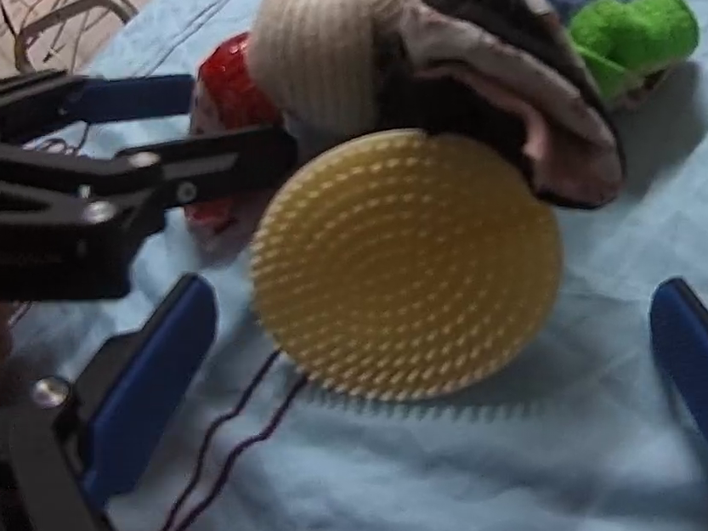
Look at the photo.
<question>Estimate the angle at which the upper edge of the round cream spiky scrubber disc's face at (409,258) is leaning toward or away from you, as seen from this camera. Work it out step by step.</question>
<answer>Normal (right, down, forward): (-0.25, 0.27, -0.93)
Result: Toward me by 15 degrees</answer>
